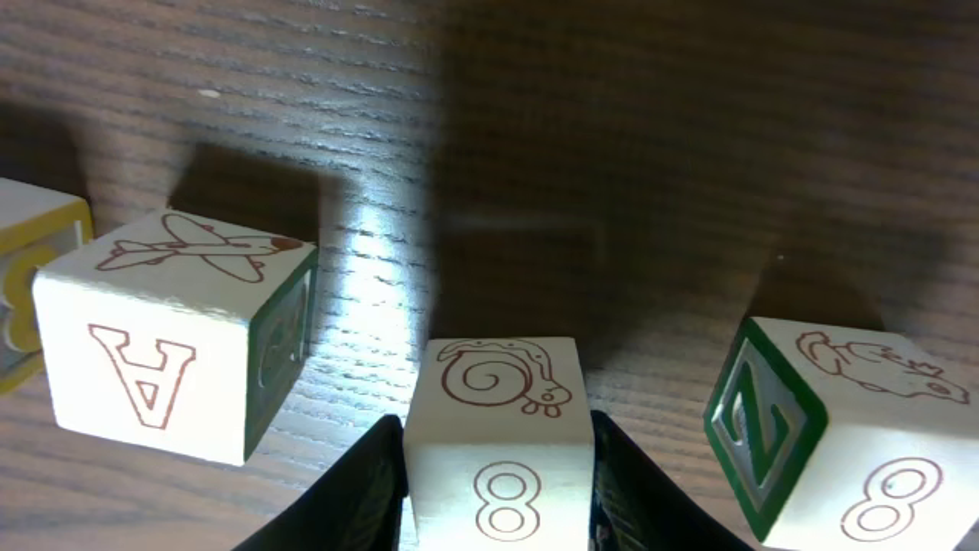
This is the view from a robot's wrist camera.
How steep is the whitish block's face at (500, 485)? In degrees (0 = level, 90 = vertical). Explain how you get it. Normal (right, down, forward): (-0.01, 0.37, -0.93)
Up: (-0.04, 0.43, -0.90)
Result: 4 deg
